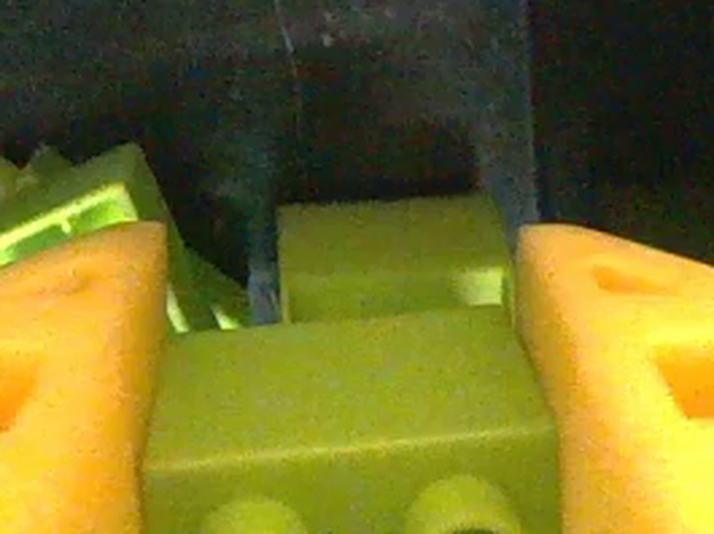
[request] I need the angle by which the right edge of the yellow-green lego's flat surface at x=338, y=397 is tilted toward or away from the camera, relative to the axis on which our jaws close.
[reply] Toward the camera by 2 degrees.
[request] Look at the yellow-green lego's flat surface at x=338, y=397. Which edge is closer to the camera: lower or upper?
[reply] The lower edge.
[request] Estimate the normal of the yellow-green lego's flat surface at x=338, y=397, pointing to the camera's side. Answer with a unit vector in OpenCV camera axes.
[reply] (-0.04, -0.90, -0.43)
